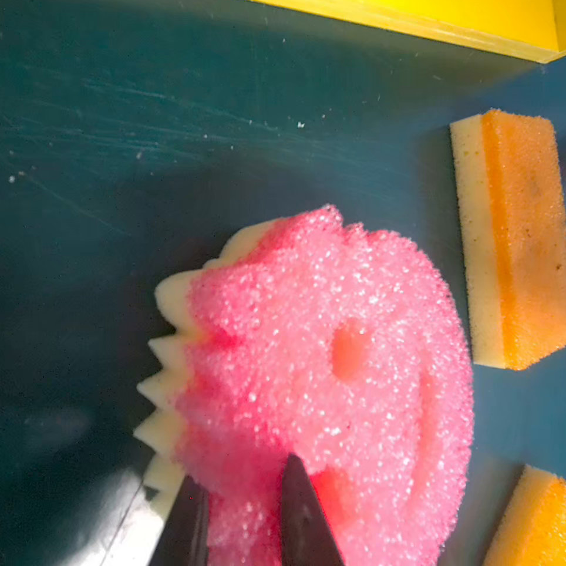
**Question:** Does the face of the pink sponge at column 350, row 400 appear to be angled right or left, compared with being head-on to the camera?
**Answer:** right

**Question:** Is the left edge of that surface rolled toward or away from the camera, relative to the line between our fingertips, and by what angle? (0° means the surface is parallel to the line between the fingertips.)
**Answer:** toward the camera by 33 degrees

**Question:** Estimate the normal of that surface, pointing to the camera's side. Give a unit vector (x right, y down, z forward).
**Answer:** [0.65, -0.08, -0.76]

